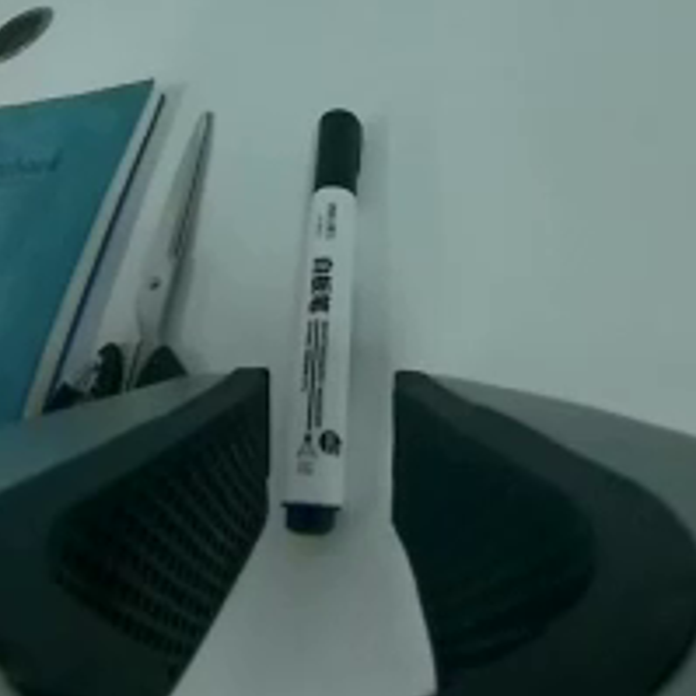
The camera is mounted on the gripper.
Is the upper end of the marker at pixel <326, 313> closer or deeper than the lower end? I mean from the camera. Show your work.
Ends: upper <336, 109>; lower <314, 534>
Axis, lower to upper (right, down, forward): [0.03, -0.96, 0.28]
Result: deeper
